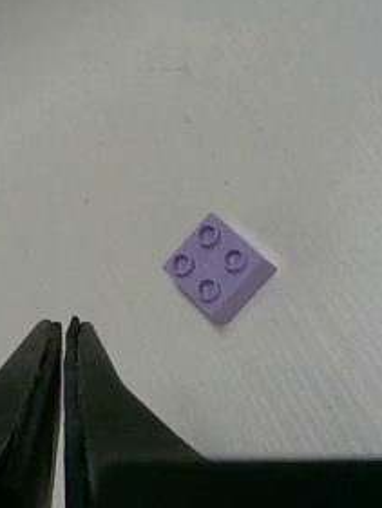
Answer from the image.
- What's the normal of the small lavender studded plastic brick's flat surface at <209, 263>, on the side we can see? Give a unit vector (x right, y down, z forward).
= [-0.38, -0.23, -0.89]
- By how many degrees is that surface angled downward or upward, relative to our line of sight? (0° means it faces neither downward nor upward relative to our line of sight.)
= up by 14 deg
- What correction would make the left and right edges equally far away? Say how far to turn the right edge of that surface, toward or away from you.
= turn it away from me by 22 deg
